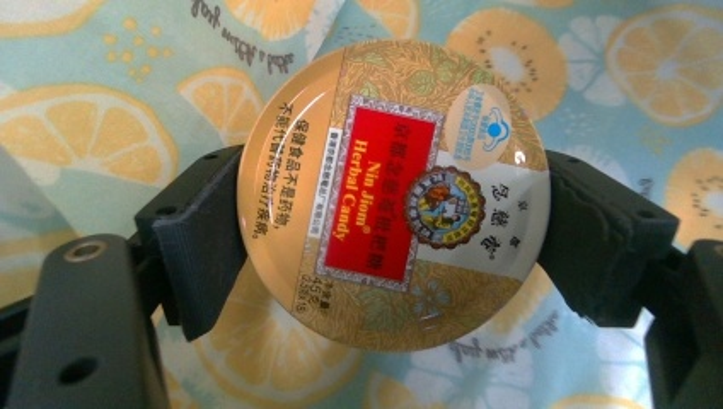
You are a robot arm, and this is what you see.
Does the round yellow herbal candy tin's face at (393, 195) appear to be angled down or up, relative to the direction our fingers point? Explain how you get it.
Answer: Normal (right, down, forward): (0.02, 0.01, -1.00)
Fingers: (0.00, -0.30, 0.95)
Result: up
